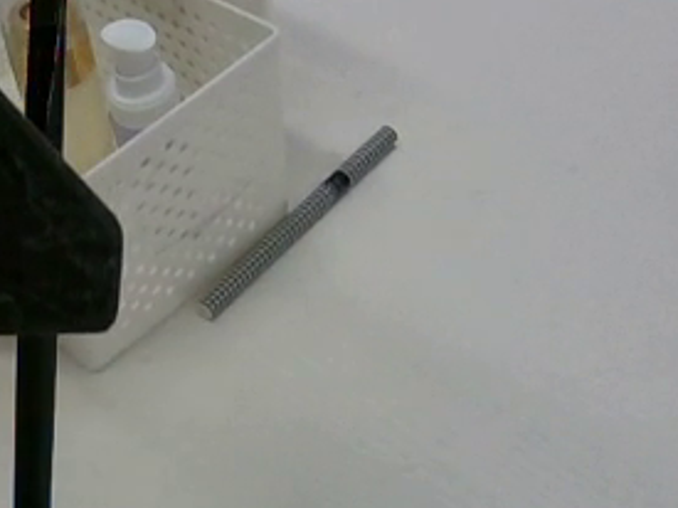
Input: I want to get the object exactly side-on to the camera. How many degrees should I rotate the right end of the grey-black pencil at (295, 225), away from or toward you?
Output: turn it toward me by 32°
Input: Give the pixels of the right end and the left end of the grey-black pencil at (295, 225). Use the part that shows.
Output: (394, 131) and (202, 313)
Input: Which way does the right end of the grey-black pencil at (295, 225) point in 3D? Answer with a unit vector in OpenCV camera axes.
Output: x=0.60, y=-0.60, z=0.52
